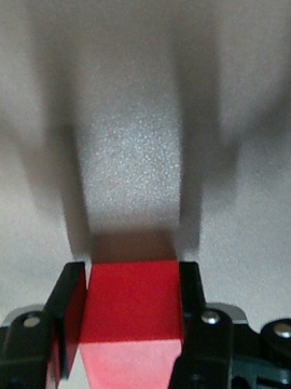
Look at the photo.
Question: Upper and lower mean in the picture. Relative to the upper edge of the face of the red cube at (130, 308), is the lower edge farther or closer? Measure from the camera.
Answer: Closer.

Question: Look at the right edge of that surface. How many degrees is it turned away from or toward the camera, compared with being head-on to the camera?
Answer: Toward by 6°.

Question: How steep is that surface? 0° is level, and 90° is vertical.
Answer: 90°.

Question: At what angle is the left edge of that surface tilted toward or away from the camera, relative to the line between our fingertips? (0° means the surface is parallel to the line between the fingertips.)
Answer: Away by 2°.

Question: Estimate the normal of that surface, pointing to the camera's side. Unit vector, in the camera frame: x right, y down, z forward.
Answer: [-0.07, -0.78, -0.62]

